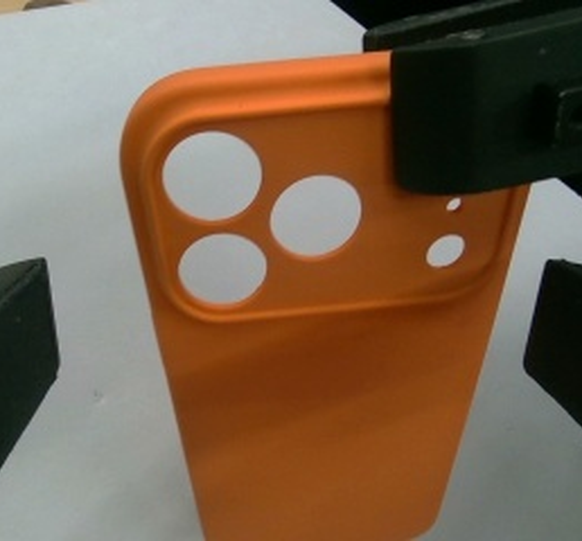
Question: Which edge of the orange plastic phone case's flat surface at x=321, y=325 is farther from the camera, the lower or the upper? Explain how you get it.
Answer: Normal (right, down, forward): (0.16, 0.55, -0.82)
Result: The lower edge.

